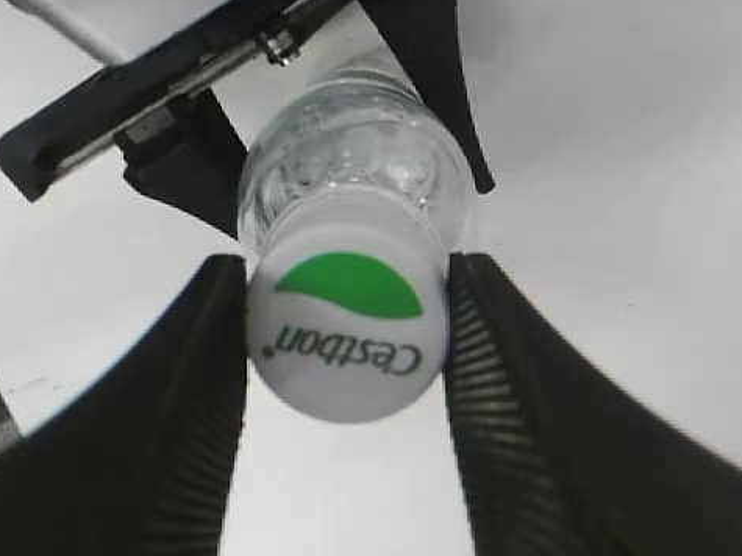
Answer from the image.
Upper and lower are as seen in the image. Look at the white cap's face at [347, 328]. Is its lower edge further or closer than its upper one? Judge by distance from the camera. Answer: Further.
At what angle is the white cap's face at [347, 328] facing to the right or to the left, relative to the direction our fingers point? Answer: Left by 7°.
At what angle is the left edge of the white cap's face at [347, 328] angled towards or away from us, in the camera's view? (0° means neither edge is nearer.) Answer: Away by 6°.
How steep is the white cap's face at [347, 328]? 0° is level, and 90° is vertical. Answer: 4°.
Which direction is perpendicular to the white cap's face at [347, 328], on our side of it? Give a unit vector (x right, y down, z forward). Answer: (-0.07, 0.32, -0.94)
